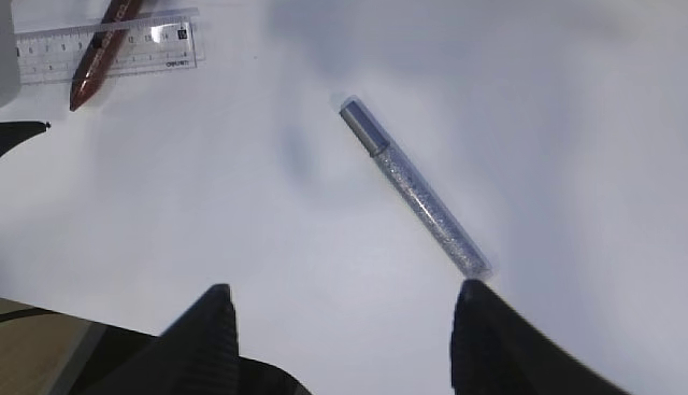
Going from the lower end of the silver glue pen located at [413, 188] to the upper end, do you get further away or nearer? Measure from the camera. nearer
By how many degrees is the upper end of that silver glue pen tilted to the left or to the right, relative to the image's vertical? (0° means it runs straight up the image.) 38° left
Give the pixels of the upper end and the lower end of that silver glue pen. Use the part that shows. [344, 102] and [484, 278]
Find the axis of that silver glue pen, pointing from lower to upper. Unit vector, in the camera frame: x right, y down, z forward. [-0.63, -0.77, -0.10]
